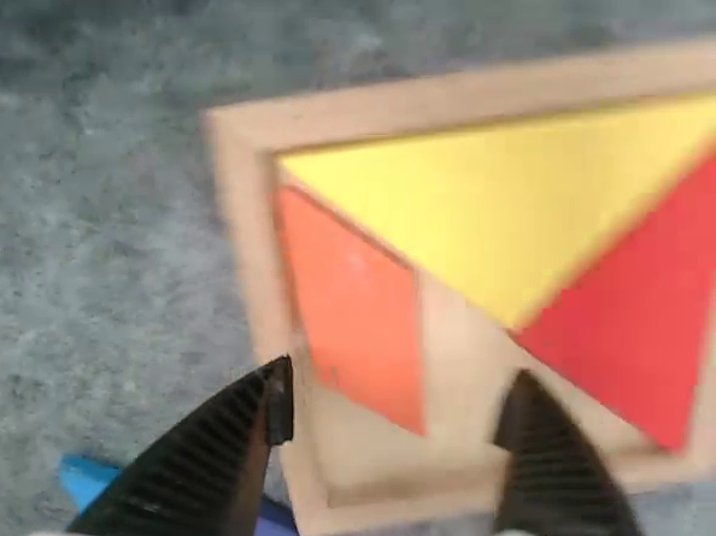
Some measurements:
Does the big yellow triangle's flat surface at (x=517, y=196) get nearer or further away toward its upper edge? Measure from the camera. Nearer.
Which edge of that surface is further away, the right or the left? Right.
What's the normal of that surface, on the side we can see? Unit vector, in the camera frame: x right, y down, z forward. (0.11, 0.37, -0.92)
